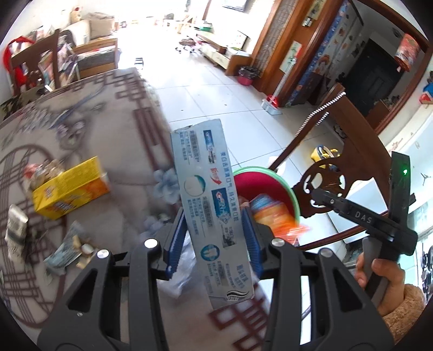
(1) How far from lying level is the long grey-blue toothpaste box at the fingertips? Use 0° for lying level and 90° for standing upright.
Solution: 29 degrees
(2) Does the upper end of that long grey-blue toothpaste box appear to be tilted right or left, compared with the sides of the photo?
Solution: Left
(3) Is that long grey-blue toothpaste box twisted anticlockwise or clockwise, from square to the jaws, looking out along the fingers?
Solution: Anticlockwise
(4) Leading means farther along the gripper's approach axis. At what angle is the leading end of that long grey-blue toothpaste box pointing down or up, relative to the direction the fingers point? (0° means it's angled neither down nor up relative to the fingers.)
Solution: Up by 75 degrees
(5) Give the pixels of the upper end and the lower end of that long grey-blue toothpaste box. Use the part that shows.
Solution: (x=198, y=122) and (x=232, y=305)
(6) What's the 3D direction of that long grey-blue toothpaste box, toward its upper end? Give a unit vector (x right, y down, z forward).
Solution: [-0.17, -0.98, -0.05]
